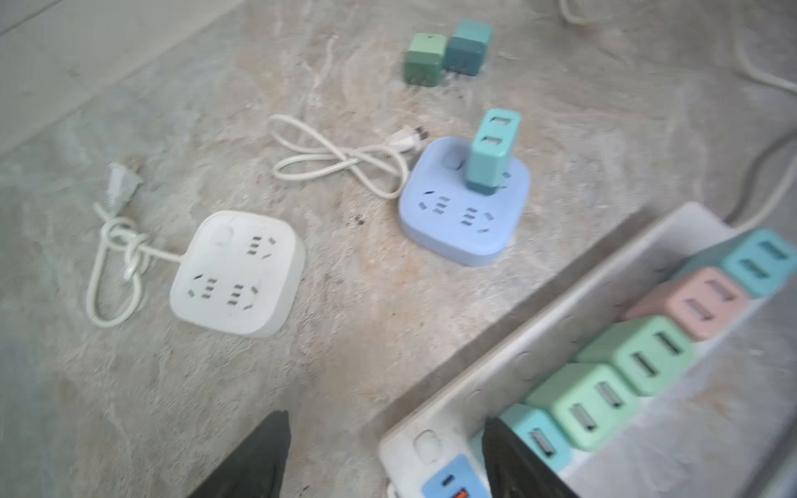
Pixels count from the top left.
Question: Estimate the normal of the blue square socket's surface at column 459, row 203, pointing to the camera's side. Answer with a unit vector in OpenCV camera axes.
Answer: [-0.06, -0.38, -0.92]

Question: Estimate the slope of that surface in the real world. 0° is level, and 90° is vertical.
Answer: 1 deg

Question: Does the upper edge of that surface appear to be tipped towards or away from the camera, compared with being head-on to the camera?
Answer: away from the camera

